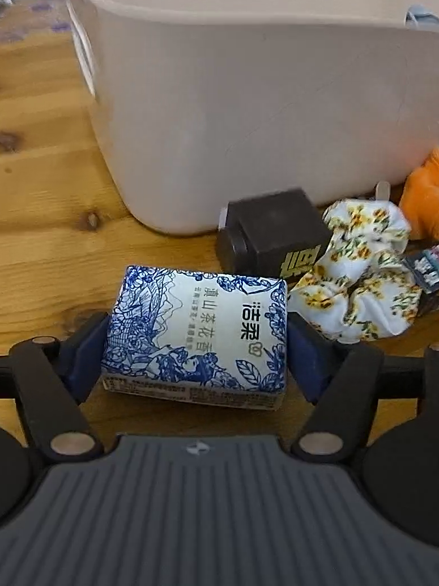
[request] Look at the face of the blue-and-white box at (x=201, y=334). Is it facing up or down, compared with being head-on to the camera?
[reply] up
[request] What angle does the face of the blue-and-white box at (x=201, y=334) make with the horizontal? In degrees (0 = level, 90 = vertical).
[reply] 9°
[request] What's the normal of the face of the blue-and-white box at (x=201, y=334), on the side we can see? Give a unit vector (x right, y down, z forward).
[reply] (0.04, -0.44, -0.90)
